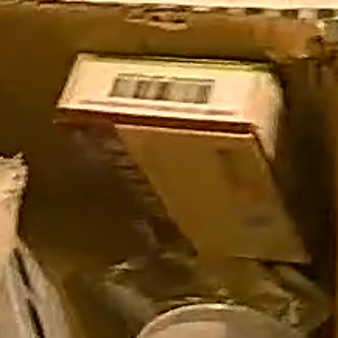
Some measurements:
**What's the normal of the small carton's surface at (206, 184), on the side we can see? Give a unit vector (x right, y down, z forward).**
x=-0.26, y=0.85, z=-0.46

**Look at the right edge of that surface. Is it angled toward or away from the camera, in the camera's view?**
toward the camera

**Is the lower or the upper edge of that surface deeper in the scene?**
the lower edge

